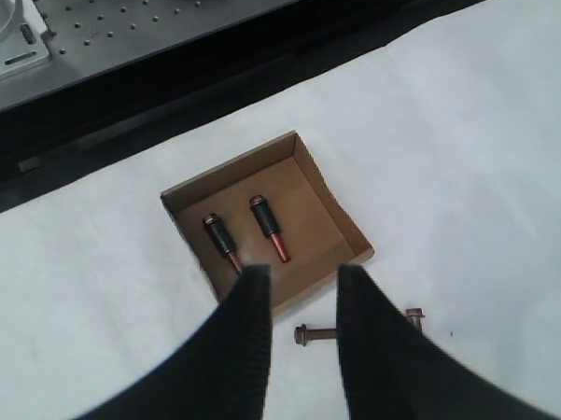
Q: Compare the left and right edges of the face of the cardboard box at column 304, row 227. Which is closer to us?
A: left
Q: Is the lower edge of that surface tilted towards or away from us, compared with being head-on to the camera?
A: towards
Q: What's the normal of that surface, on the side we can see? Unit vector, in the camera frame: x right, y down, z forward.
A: [0.09, -0.29, -0.95]
